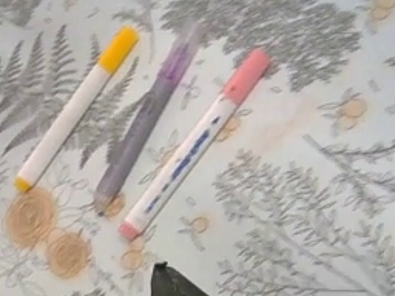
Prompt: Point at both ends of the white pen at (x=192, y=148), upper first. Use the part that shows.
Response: (x=265, y=53) and (x=125, y=237)

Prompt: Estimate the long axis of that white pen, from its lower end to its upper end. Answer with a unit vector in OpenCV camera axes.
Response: (0.59, -0.80, 0.12)

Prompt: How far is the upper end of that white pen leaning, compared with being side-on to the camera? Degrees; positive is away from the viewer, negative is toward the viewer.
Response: 7

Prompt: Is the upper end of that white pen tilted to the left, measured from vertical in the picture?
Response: no

